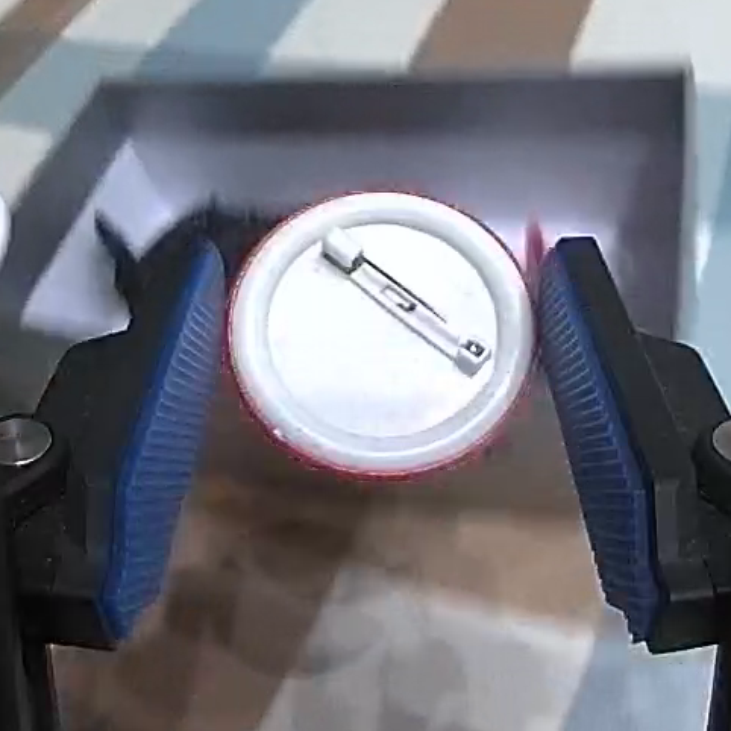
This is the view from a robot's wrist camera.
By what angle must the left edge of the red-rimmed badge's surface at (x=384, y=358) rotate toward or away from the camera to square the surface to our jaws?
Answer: turn it toward the camera by 3 deg
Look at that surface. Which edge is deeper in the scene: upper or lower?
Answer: the upper edge
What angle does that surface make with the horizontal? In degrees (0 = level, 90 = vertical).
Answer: 25 deg
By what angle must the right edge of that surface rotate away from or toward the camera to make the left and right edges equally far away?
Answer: turn it away from the camera by 3 deg
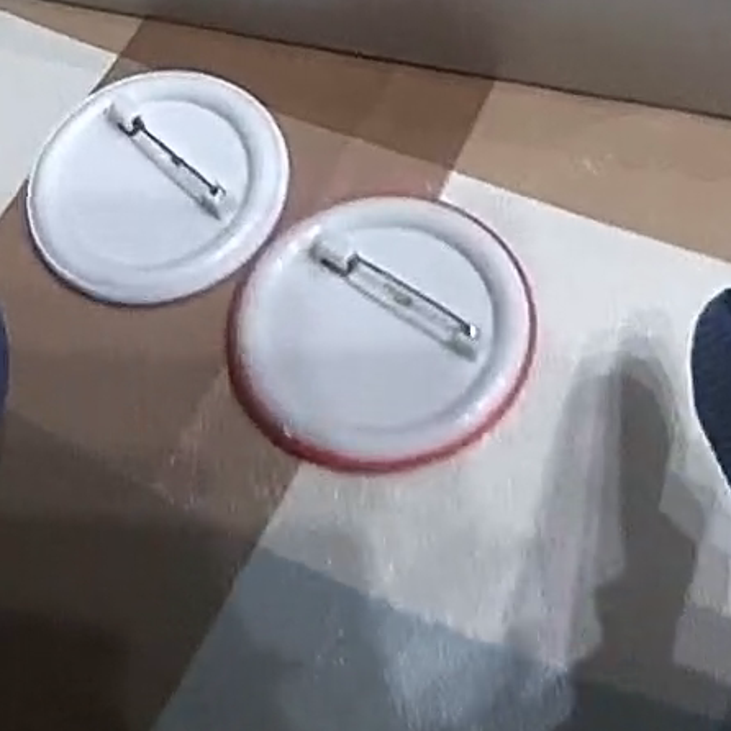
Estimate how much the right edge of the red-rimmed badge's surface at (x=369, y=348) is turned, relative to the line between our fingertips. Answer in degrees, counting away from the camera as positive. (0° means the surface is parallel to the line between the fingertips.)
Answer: -5
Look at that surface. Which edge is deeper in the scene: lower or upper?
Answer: the upper edge
